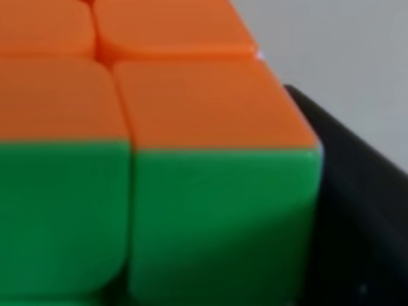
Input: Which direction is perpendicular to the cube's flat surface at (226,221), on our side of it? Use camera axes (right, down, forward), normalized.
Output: (0.18, 0.53, -0.83)
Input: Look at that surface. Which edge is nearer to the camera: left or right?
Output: left
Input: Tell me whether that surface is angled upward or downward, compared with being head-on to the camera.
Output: down
